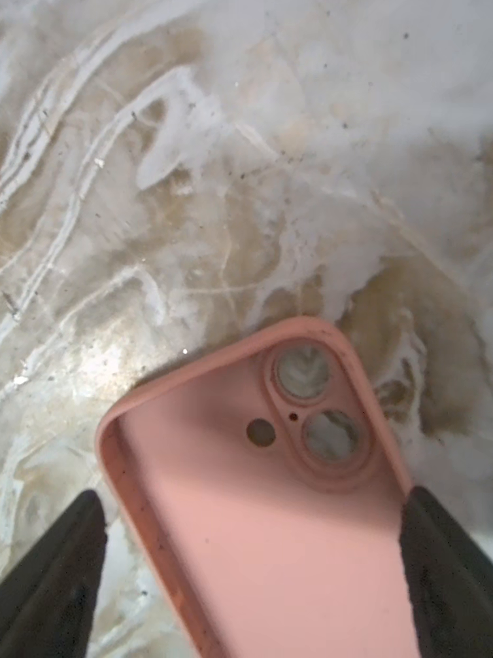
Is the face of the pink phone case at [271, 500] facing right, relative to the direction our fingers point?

No

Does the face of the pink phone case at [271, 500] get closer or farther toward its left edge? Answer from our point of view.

Farther

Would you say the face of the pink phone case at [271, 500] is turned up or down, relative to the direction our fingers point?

Up

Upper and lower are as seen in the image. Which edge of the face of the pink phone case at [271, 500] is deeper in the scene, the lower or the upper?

The lower edge

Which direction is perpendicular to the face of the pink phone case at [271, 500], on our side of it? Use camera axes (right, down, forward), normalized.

x=-0.20, y=0.29, z=-0.94

